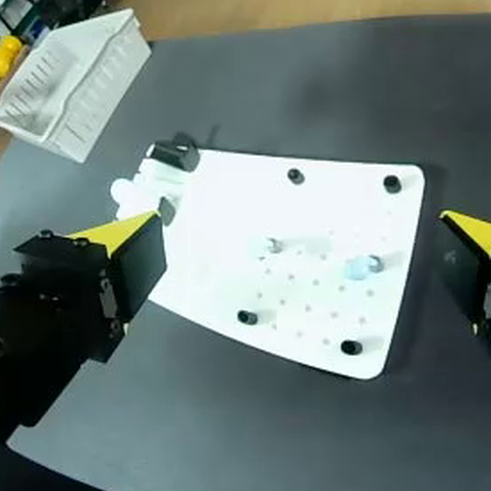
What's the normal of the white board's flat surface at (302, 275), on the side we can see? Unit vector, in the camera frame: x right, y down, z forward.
x=-0.50, y=-0.31, z=-0.81
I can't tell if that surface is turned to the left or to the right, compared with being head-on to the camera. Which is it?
to the left
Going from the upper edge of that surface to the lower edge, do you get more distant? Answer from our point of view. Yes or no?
no
